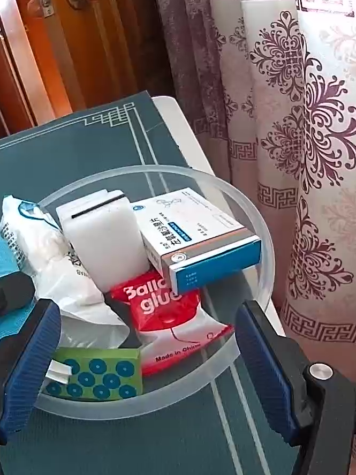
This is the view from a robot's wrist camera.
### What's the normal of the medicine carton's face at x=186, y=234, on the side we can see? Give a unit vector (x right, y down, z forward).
[-0.10, -0.79, -0.61]

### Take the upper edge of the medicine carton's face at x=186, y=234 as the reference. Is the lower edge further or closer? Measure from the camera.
Closer

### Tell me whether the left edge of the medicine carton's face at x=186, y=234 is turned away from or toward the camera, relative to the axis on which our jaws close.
Away from the camera

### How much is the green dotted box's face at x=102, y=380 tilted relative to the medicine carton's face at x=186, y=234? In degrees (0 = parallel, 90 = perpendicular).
59°

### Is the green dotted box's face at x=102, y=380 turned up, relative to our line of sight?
Nope

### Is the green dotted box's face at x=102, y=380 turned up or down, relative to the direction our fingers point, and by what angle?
13° up

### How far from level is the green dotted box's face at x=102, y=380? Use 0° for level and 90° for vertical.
51°

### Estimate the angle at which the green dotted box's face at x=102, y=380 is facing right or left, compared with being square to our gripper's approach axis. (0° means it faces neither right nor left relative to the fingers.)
3° left

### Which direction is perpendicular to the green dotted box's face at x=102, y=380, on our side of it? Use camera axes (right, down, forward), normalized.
[0.05, 0.10, -0.99]

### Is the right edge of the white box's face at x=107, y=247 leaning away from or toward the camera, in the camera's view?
Away from the camera

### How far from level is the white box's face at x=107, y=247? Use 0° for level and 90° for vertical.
61°

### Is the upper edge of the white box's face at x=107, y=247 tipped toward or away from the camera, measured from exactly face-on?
Toward the camera

